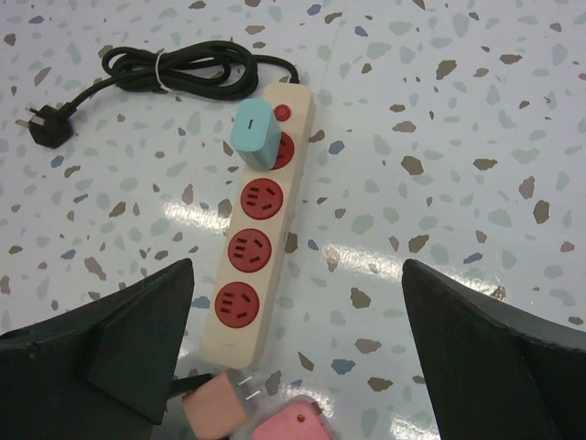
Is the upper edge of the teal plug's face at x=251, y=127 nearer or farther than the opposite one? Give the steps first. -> Normal (right, down, forward): (-0.18, -0.22, -0.96)
Result: farther
